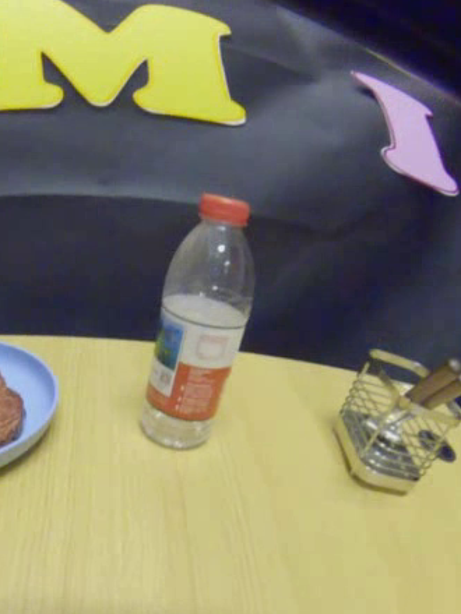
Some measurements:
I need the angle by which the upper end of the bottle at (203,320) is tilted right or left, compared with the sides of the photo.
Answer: 12 degrees right
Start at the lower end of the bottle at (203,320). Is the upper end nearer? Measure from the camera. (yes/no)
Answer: yes
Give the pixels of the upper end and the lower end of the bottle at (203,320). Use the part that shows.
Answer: (223,196) and (170,446)
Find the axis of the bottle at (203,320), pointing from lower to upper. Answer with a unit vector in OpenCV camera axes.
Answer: x=0.24, y=-0.95, z=-0.19
